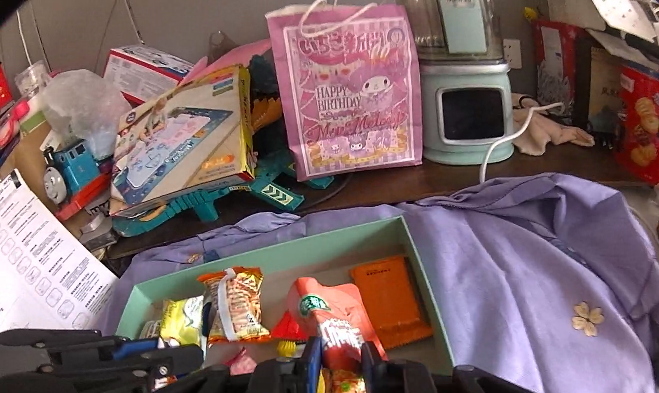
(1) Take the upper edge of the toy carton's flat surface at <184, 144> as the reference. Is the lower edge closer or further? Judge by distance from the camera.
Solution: closer
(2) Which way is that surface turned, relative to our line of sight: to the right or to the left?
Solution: left
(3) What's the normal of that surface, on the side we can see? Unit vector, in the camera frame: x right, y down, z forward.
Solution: [-0.15, -0.25, -0.96]
